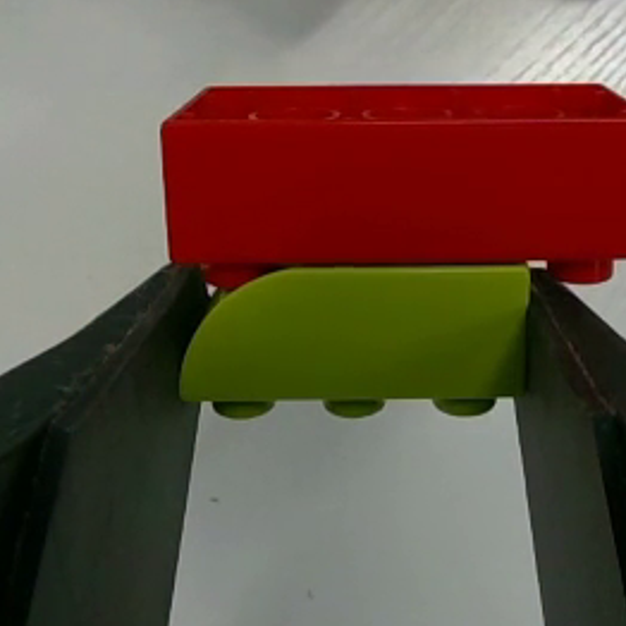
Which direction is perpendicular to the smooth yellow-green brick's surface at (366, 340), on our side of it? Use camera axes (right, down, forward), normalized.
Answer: (-0.07, 0.37, -0.93)
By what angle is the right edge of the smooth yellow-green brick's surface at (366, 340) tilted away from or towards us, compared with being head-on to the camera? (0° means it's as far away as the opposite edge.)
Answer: 1° towards us
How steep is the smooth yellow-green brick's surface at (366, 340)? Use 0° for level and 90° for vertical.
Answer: 19°
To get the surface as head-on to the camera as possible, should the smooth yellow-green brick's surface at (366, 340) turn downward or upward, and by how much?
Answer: turn it 23° upward
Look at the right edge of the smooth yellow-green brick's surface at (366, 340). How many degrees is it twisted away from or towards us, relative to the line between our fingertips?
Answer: 1° away from us
